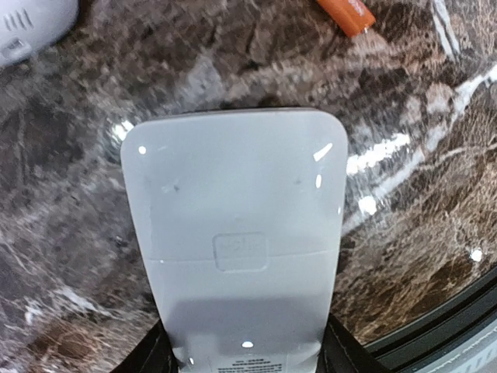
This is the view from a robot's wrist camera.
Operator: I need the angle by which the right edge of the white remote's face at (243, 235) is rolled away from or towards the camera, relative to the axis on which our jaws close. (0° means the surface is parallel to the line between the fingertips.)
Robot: Away by 1°
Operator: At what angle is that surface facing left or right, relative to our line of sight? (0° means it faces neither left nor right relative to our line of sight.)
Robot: Right by 1°
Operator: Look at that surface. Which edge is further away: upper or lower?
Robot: Lower
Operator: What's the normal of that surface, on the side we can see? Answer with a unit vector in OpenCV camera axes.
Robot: x=0.04, y=0.28, z=-0.96
